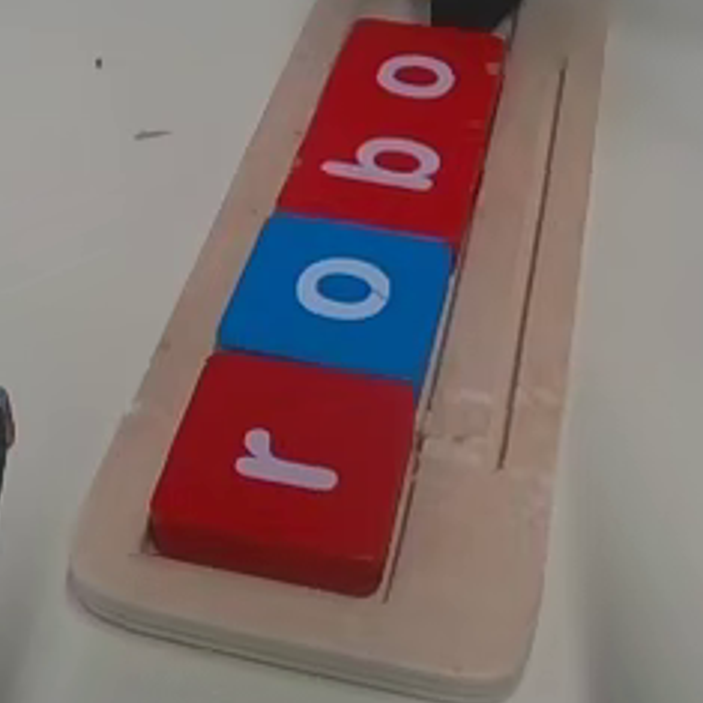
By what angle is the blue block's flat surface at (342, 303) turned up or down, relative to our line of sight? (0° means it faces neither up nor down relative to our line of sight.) up by 47 deg
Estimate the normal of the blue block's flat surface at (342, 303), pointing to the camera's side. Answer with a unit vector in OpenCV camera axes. (0.06, -0.70, -0.71)
